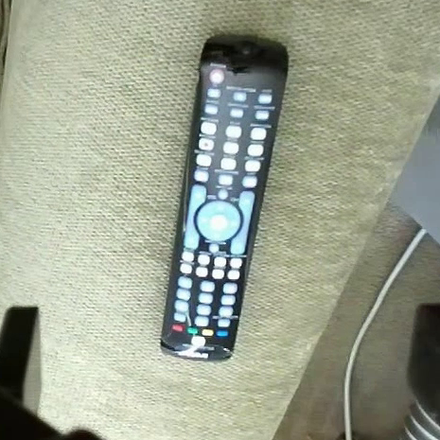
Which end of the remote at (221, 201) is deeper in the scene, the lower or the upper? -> lower
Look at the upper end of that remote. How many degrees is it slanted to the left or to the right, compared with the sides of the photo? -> 11° right
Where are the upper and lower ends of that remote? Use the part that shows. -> (253, 38) and (190, 359)
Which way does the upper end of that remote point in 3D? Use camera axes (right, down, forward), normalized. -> (0.17, -0.91, -0.37)
